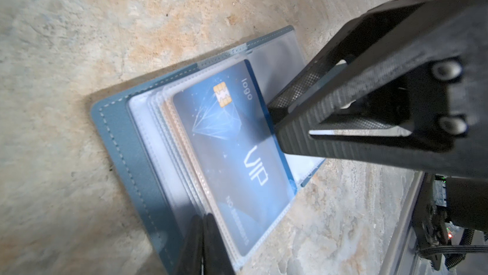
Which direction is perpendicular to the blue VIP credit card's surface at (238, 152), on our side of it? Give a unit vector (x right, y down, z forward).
[0.67, -0.02, -0.74]
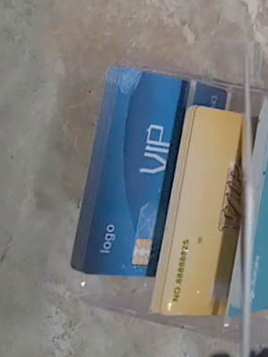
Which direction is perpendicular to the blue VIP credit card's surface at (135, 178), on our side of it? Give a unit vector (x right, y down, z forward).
[0.35, 0.19, -0.92]
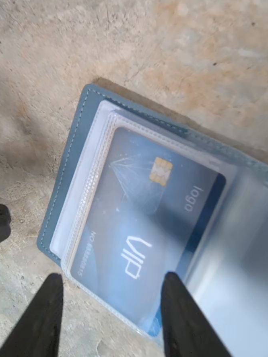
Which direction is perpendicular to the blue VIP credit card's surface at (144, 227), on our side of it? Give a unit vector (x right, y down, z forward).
[-0.33, 0.23, -0.91]
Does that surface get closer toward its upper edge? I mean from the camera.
yes
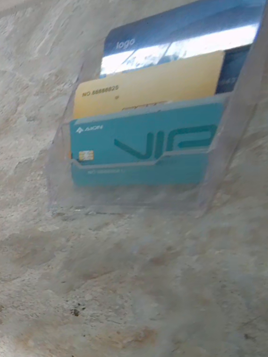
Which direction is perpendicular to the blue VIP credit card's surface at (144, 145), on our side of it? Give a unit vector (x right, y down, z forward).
[-0.29, 0.47, -0.83]
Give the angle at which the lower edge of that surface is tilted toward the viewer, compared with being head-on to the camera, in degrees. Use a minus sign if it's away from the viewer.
-26
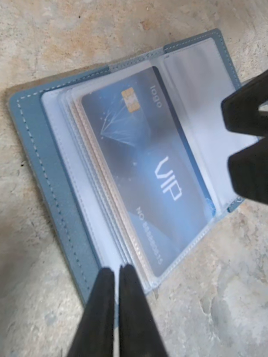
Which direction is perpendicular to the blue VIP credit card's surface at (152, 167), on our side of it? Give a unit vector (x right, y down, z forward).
[0.59, -0.05, -0.80]
